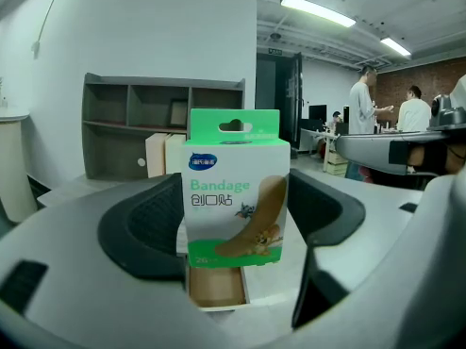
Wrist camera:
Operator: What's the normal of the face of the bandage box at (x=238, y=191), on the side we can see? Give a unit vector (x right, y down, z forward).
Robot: x=0.08, y=0.31, z=-0.95
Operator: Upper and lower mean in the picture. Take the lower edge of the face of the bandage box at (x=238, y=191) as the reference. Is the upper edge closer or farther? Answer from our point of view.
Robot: closer
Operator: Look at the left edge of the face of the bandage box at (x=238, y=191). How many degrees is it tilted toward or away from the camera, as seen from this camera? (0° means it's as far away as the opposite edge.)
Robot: toward by 7 degrees
